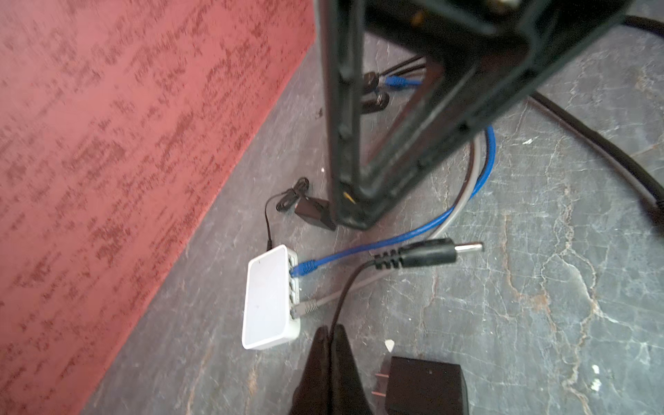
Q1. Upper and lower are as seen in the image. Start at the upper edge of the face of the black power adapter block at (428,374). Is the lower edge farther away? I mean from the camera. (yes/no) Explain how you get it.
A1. Normal (right, down, forward): x=-0.13, y=-0.94, z=-0.33
Result: No.

